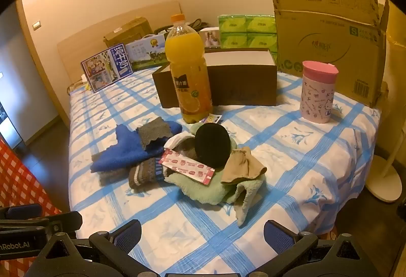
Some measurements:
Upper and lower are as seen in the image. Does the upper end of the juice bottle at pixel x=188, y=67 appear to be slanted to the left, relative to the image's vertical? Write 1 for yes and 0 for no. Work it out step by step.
Ends: upper x=178, y=14; lower x=198, y=121
Result: 1
